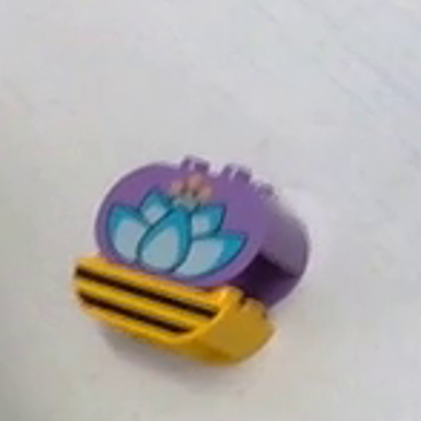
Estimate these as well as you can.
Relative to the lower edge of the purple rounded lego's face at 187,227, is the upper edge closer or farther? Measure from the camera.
farther
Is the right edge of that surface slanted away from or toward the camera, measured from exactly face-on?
toward the camera
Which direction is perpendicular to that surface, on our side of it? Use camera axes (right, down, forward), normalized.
(-0.46, -0.35, -0.82)
